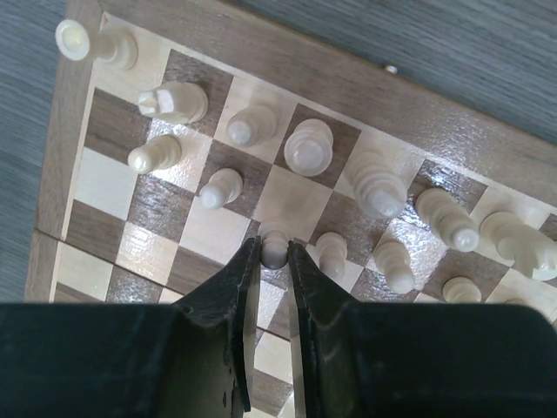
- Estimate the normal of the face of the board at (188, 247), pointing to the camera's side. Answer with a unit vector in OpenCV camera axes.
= [-0.14, 0.31, -0.94]
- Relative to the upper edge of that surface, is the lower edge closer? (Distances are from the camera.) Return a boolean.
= false
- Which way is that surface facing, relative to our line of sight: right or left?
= left
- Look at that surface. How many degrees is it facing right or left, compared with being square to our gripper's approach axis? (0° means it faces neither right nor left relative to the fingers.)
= 9 degrees left
